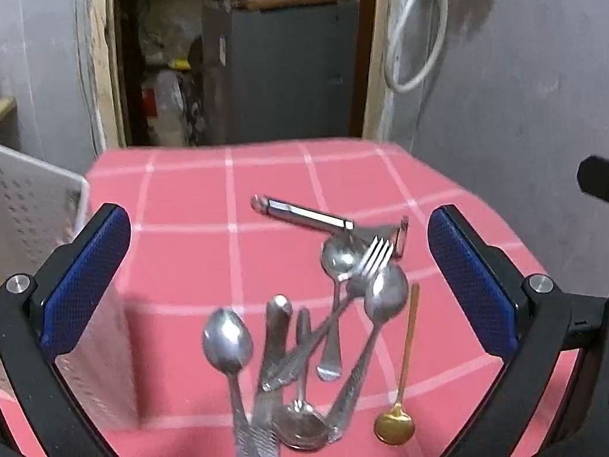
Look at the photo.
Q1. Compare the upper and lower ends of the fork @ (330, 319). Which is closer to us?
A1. Lower.

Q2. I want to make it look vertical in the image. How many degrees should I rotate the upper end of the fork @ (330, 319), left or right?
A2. Turn it 39 degrees left.

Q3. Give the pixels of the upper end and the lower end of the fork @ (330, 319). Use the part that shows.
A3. (388, 240) and (266, 391)

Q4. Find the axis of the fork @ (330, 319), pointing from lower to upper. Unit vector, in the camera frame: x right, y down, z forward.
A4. x=0.54, y=-0.51, z=0.67

